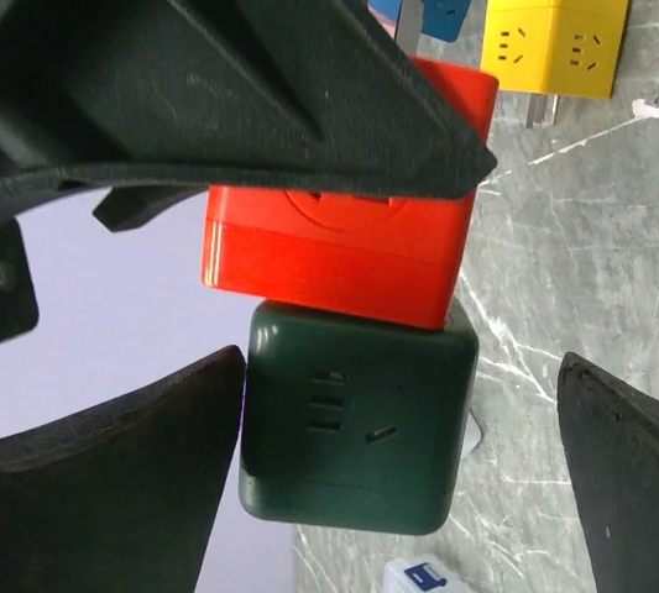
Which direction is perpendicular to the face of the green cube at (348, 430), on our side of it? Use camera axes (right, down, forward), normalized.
(-0.13, 0.21, -0.97)
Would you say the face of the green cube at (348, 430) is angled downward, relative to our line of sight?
yes
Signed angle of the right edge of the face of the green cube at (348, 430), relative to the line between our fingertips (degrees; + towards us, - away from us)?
-2
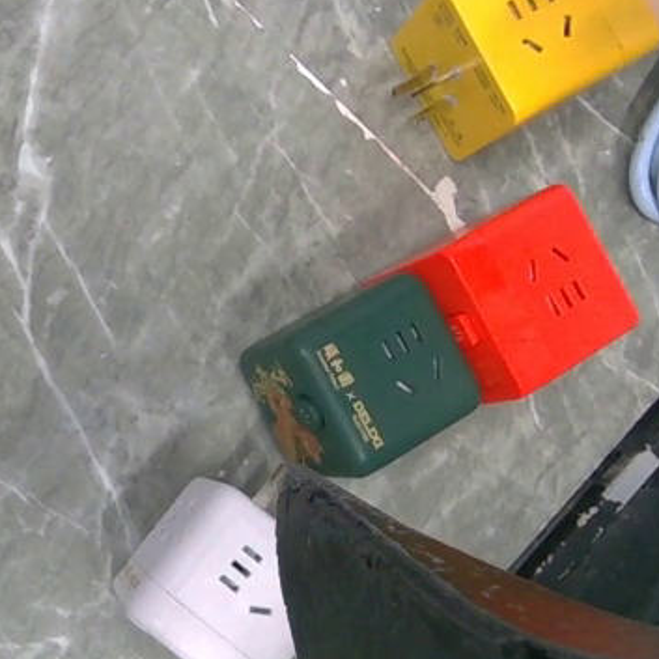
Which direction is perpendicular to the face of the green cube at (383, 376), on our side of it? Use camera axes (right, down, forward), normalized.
(0.42, -0.14, -0.90)
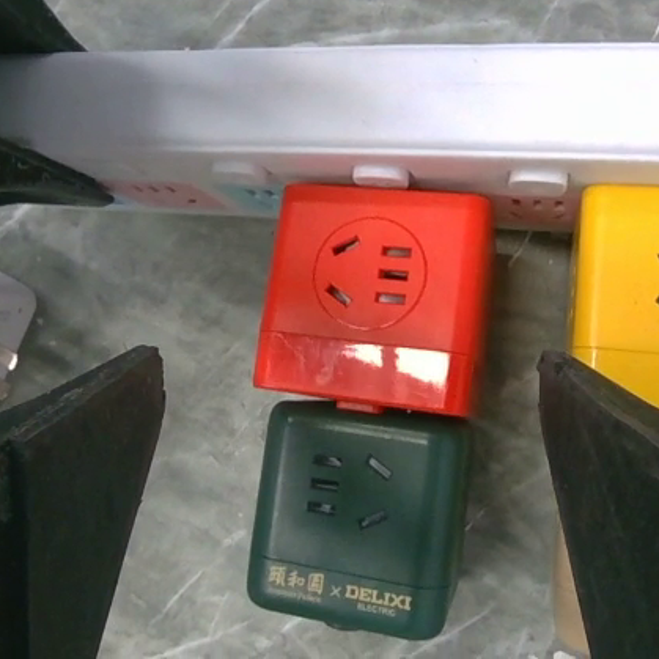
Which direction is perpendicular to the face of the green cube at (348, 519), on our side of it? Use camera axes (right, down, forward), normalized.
(-0.29, -0.05, -0.96)
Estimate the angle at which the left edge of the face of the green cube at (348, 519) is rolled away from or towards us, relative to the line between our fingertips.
away by 13 deg
